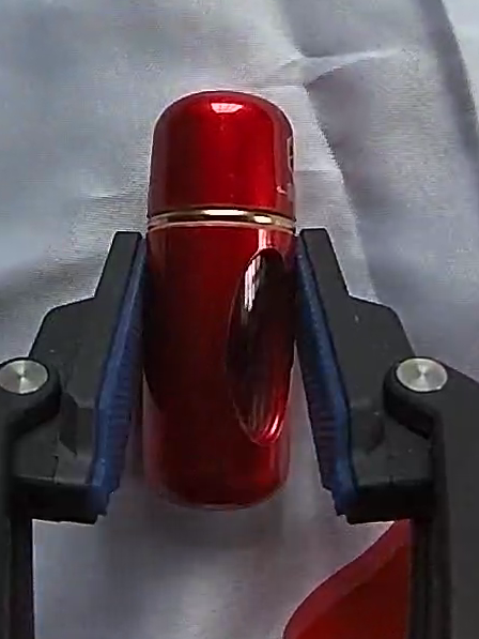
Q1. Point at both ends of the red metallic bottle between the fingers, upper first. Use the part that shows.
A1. column 224, row 92 and column 213, row 506

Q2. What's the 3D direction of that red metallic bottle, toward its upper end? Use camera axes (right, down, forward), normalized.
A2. (0.02, -1.00, -0.01)

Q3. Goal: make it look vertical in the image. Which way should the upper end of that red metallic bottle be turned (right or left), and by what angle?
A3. Turn it 1 degree left.

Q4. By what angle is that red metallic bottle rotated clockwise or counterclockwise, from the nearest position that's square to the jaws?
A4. 2 degrees clockwise.

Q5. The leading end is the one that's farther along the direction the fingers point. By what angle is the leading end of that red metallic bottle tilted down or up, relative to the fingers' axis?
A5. 55 degrees up.

